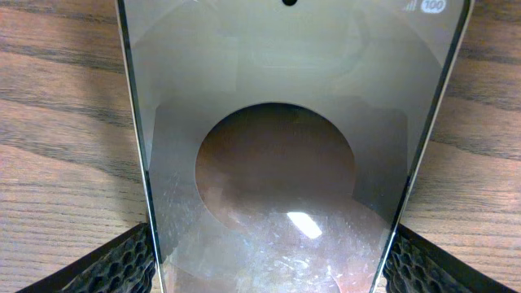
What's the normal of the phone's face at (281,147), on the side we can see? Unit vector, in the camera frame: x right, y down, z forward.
(0.00, 0.43, -0.90)

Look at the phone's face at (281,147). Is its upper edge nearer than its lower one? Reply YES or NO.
YES

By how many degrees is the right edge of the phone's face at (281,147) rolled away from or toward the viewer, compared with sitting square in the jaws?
0°

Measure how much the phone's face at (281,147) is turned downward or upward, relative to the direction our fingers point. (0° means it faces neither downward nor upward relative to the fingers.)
1° up

